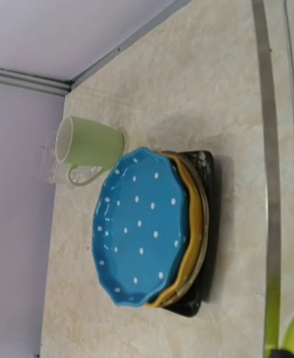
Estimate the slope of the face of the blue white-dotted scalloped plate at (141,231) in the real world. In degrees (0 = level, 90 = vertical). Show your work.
Normal (right, down, forward): (-0.81, -0.16, -0.57)
Up: (-0.84, -0.13, -0.52)
Result: 3°
